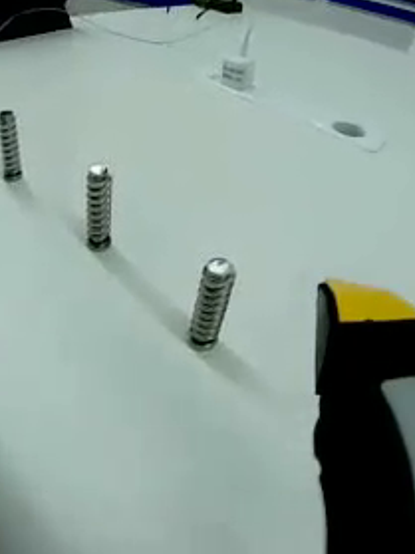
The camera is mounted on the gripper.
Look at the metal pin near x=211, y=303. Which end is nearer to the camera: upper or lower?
The upper end.

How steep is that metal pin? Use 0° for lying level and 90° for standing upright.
88 deg.

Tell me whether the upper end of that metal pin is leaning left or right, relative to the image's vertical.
Right.

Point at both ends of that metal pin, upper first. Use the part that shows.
x=222, y=258 and x=199, y=348

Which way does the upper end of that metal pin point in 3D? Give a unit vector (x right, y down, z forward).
[0.14, -0.71, -0.69]

